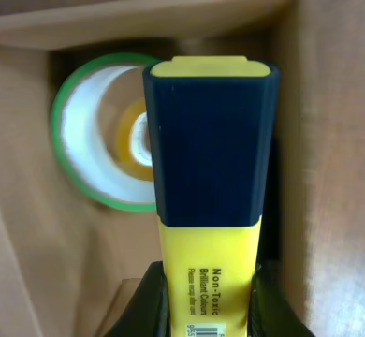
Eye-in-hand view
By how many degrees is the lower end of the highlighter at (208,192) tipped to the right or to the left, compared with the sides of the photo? 0°
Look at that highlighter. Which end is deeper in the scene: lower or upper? The lower end
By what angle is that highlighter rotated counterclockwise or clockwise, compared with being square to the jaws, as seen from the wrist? 0°
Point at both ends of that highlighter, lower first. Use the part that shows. (208,336) and (209,56)
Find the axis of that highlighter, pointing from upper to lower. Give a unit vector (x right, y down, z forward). [0.03, 0.90, 0.43]
